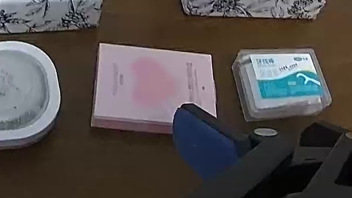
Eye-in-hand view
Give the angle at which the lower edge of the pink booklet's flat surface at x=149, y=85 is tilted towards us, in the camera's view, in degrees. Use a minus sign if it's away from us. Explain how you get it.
Normal (right, down, forward): x=0.21, y=-0.49, z=-0.84
Result: 32
